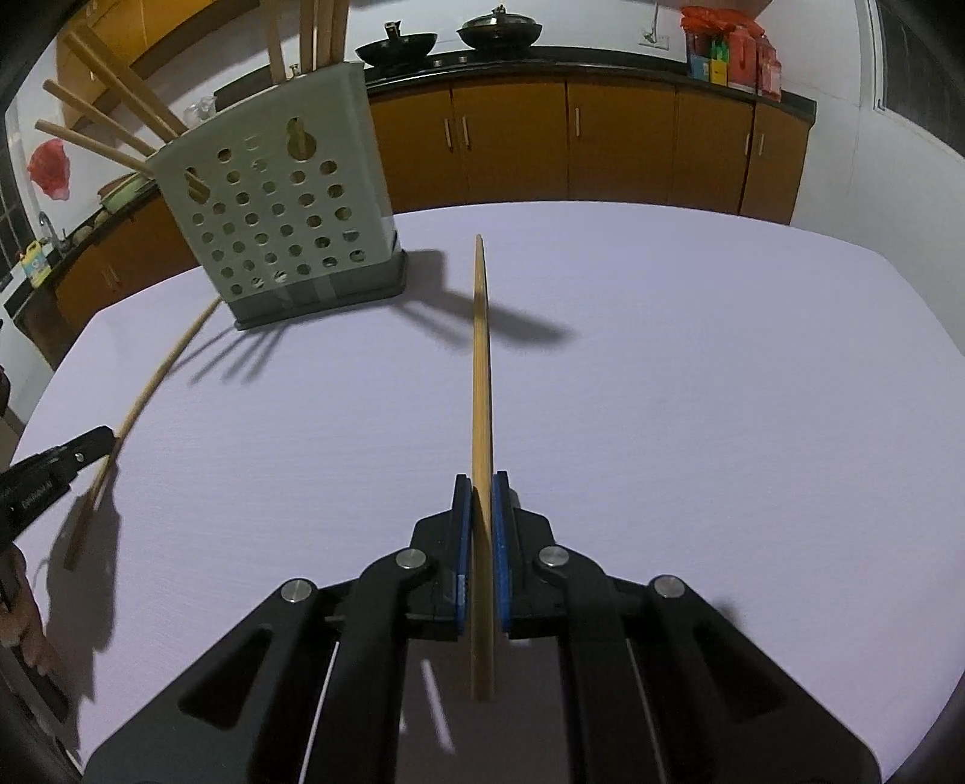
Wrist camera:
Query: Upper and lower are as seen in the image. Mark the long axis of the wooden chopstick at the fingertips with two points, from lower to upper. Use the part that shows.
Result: (483, 701) and (481, 235)
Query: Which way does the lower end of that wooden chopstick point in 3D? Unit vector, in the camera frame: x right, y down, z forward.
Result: [0.00, 0.75, -0.66]
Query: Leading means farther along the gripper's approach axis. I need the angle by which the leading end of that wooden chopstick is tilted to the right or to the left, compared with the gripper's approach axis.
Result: 0 deg
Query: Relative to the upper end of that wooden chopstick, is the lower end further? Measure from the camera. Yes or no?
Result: no
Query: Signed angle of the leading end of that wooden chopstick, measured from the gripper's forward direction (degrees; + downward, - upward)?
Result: -34
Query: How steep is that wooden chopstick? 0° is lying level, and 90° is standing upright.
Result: 2 deg
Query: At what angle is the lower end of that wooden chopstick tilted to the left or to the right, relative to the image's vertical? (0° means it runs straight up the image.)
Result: 0 deg
